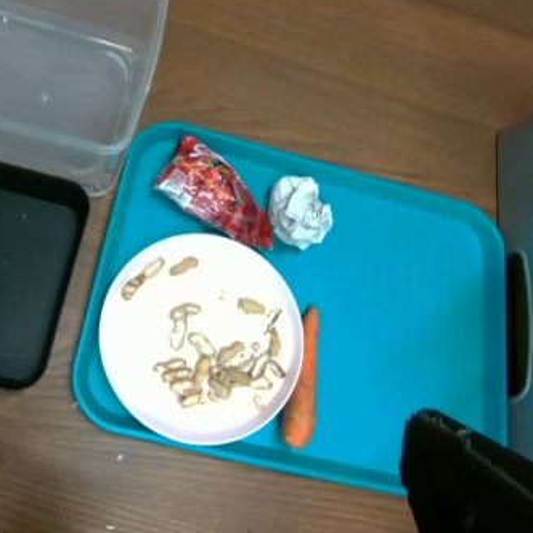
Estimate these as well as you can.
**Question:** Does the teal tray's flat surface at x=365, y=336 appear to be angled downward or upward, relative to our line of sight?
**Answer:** Up.

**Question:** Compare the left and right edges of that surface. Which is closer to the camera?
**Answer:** Left.

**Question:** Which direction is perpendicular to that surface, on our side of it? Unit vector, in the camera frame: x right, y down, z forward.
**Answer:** x=0.37, y=-0.26, z=-0.89

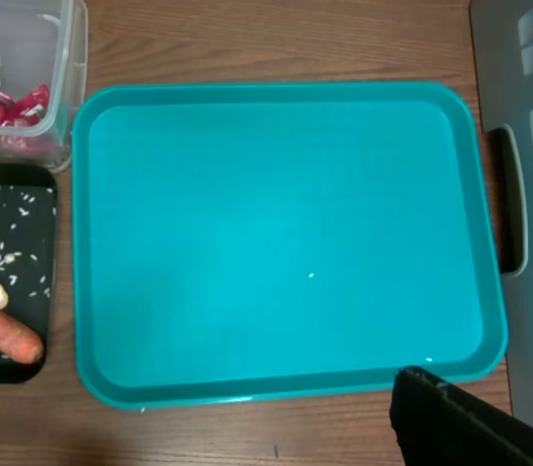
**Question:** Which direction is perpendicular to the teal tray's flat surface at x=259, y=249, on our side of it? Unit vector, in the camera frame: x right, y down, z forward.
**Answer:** x=0.25, y=-0.15, z=-0.96

